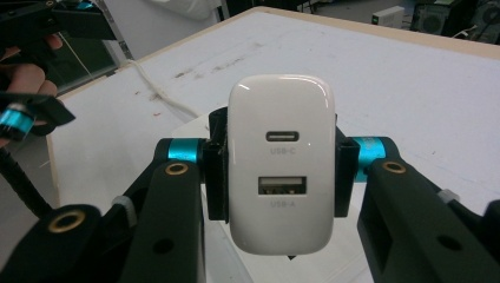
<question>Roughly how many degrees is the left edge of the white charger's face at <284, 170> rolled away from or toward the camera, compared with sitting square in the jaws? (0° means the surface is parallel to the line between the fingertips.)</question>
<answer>0 deg</answer>
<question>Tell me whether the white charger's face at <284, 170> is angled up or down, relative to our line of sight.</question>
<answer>Down</answer>
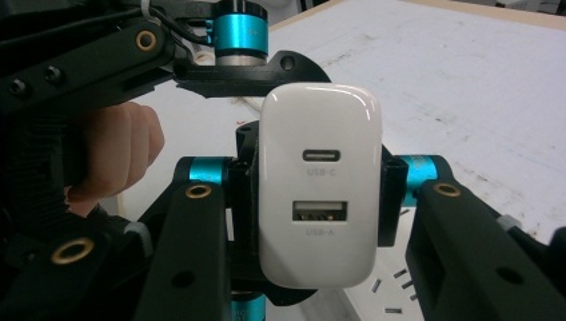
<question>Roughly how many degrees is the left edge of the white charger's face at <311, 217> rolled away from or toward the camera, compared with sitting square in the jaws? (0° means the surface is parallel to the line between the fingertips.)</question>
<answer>Toward by 4 deg</answer>
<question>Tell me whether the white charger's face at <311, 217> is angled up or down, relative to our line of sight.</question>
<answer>Down</answer>
